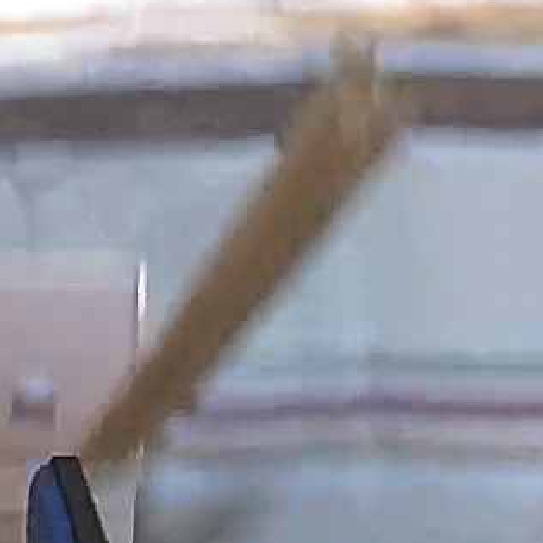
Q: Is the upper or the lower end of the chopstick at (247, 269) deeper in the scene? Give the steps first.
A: Ends: upper (391, 64); lower (93, 468)
Axis, lower to upper (right, down, forward): [0.48, -0.62, -0.62]
Result: the lower end
